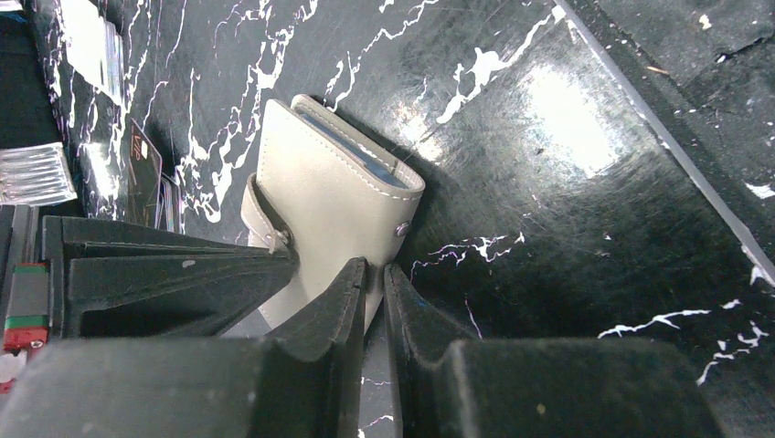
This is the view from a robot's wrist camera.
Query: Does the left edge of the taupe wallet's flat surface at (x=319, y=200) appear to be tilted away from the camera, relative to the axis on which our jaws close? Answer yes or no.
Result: yes
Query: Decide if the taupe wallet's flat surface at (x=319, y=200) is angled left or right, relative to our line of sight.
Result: left
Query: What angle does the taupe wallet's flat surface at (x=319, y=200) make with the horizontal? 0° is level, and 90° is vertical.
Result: 4 degrees
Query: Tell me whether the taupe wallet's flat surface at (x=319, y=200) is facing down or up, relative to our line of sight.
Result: down
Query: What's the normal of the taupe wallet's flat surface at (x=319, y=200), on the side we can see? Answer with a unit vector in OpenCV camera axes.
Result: [-0.66, 0.25, -0.71]
